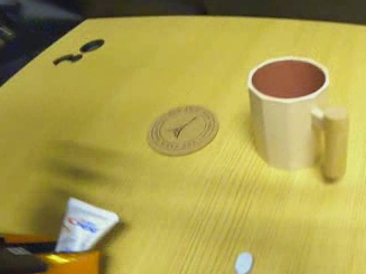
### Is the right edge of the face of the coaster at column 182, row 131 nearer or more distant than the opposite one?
nearer

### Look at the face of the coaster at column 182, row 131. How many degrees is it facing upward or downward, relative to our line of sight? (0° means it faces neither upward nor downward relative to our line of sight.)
47 deg up

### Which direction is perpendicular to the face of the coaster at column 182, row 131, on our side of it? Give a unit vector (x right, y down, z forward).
[-0.26, -0.69, -0.67]

